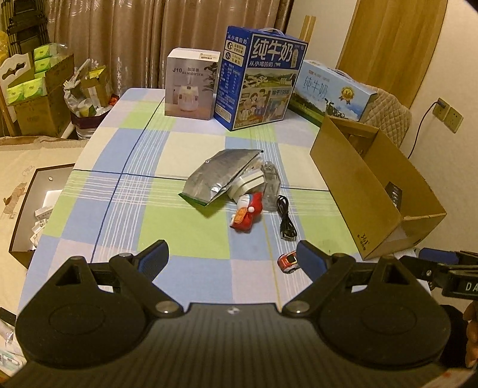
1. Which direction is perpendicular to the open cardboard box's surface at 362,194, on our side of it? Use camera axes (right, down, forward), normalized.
[-0.98, 0.00, -0.20]
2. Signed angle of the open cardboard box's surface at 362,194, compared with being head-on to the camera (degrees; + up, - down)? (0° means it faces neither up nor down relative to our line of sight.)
-1
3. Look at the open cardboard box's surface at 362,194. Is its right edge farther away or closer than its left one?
closer
